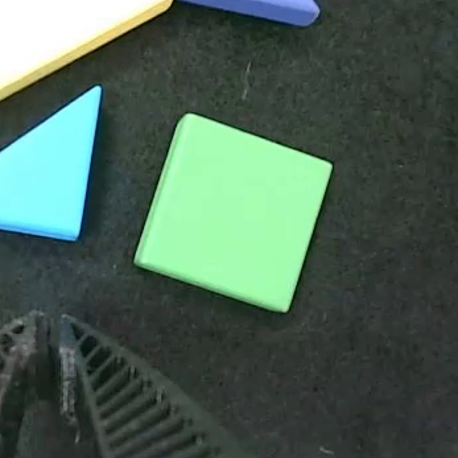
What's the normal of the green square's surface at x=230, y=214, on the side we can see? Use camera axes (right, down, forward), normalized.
[0.30, -0.11, -0.95]
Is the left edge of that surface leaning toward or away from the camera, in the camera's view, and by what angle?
toward by 17°
